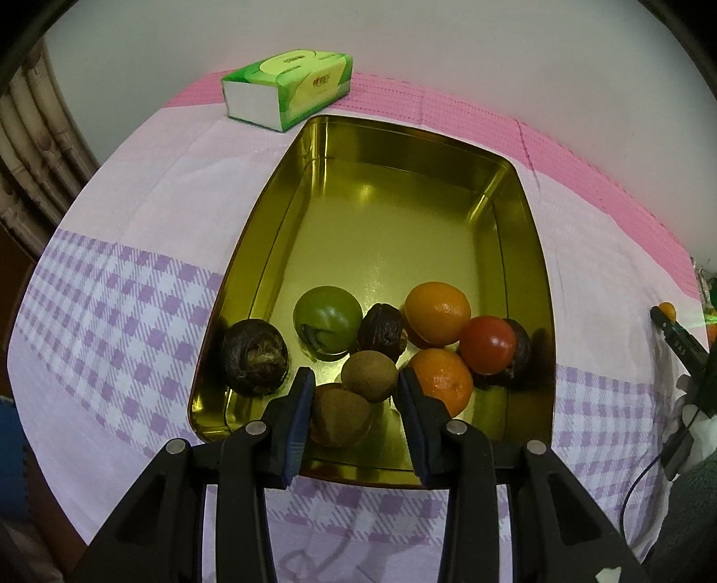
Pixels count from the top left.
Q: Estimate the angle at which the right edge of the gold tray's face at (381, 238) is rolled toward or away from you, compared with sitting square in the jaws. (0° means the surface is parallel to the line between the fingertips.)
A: away from me by 4 degrees
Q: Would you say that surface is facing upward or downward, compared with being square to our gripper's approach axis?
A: upward
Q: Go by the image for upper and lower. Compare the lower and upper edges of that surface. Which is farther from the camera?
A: the upper edge
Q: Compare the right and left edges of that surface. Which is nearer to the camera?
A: the left edge
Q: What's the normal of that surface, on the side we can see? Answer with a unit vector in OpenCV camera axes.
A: [0.10, -0.42, -0.90]
